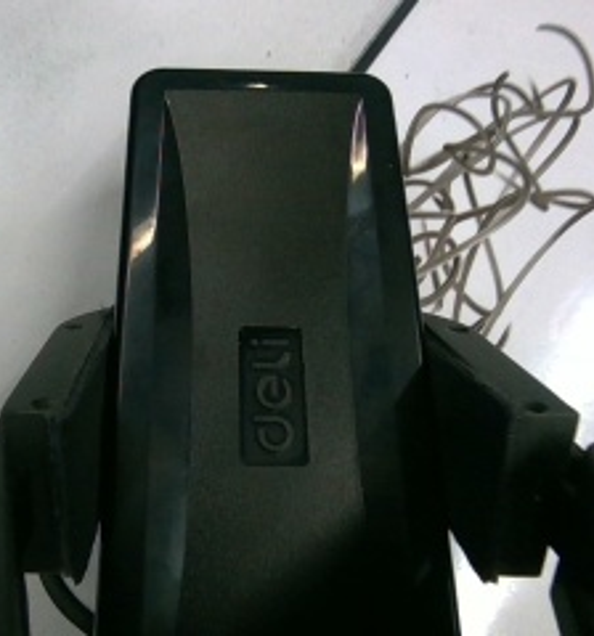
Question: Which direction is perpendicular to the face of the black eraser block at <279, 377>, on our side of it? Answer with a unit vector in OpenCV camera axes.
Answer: x=0.18, y=-0.32, z=-0.93

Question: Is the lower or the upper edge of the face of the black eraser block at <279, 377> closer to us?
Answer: The lower edge

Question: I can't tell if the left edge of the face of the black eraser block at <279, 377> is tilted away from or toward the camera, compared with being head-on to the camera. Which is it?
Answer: Toward the camera

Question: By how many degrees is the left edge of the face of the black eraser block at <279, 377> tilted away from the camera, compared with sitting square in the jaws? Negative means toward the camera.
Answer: -2

